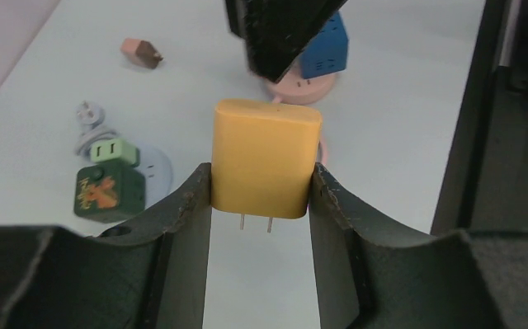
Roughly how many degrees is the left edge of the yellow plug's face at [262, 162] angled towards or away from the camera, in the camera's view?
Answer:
Away by 1°.
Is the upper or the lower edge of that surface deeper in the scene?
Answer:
Lower.
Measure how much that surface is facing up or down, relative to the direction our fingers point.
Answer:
Up by 35°.
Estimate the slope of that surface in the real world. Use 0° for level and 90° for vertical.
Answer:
38°.
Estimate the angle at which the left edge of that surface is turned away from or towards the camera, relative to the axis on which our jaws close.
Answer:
0°.
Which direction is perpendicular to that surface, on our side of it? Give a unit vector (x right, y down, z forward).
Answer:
x=-0.01, y=0.35, z=-0.94
